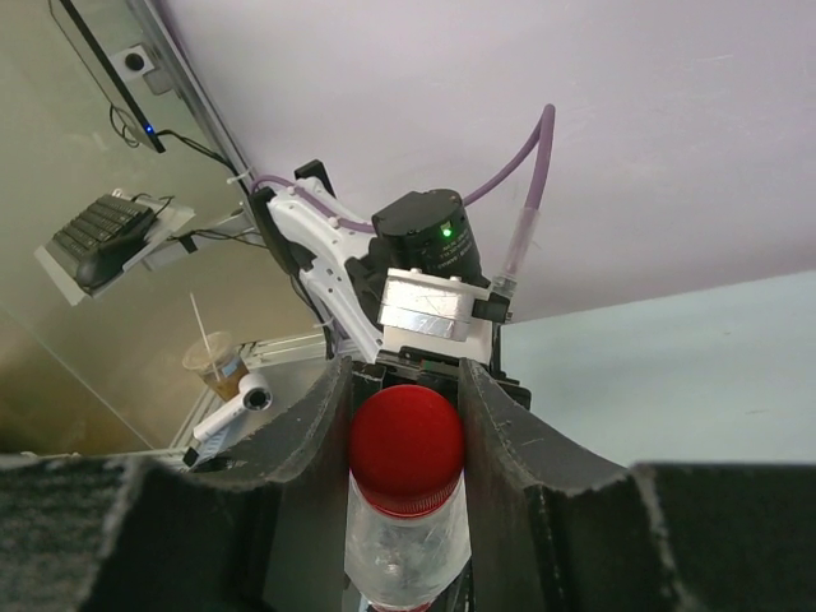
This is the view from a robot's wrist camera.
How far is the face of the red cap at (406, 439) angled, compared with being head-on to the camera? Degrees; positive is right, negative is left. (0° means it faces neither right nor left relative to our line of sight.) 3
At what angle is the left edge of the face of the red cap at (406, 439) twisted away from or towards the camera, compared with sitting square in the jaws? 4 degrees towards.
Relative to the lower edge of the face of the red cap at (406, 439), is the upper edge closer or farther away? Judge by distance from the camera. Farther away.
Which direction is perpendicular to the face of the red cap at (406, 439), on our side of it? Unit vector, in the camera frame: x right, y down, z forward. [0.05, -0.58, -0.81]
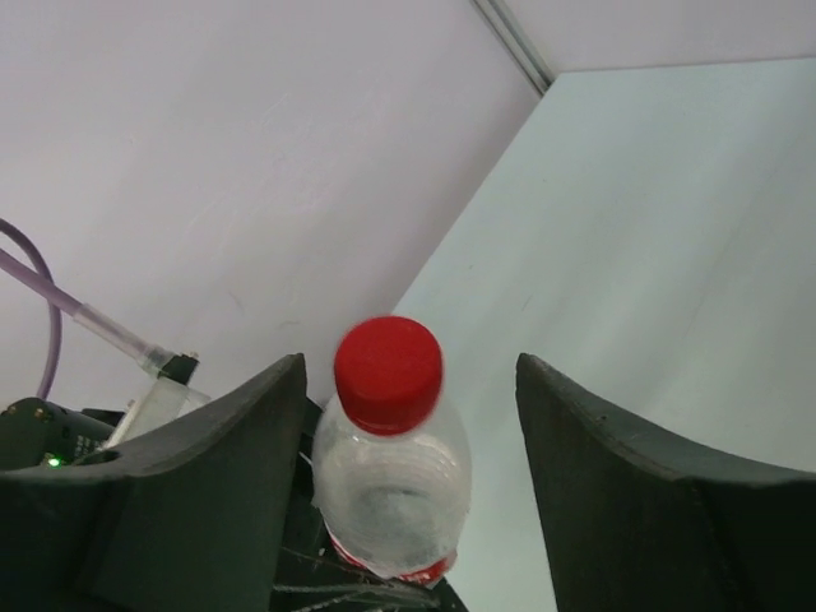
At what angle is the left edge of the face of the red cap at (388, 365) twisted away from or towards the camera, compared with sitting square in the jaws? 1 degree away.
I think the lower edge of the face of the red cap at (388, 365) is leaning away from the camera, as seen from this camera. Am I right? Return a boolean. False
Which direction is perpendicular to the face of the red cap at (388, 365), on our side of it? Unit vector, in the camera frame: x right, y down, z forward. [-0.05, -0.49, -0.87]
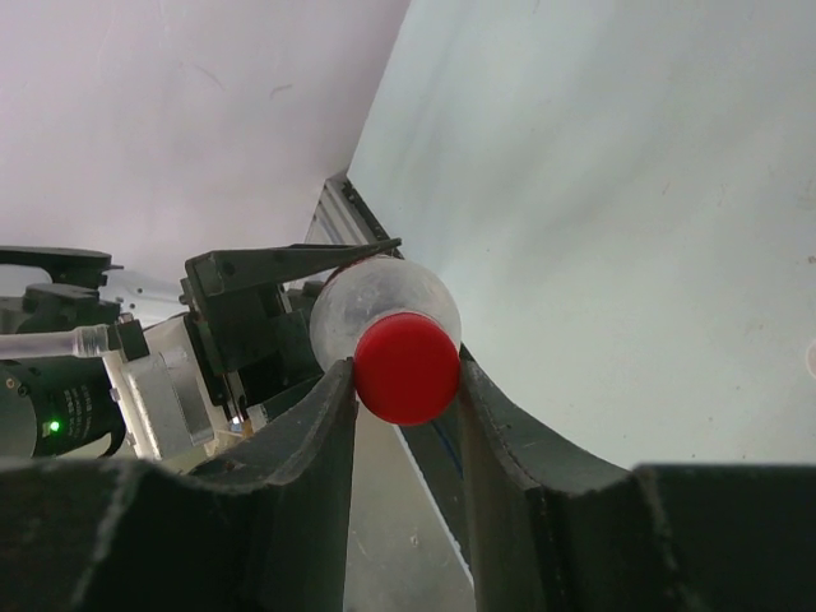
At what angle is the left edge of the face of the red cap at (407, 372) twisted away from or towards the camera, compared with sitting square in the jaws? 3 degrees towards.
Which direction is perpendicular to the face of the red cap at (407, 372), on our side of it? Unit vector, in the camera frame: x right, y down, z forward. [0.04, 0.00, -1.00]
